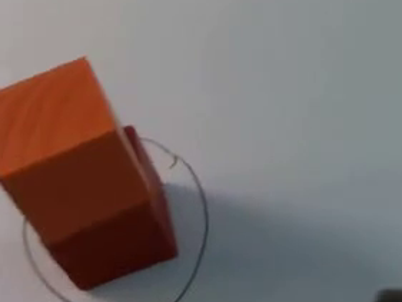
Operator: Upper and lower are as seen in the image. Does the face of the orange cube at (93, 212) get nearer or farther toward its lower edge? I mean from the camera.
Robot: farther
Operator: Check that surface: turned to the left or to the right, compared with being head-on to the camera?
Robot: to the right
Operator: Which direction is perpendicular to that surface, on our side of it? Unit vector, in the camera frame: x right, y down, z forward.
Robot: x=0.27, y=0.72, z=-0.64
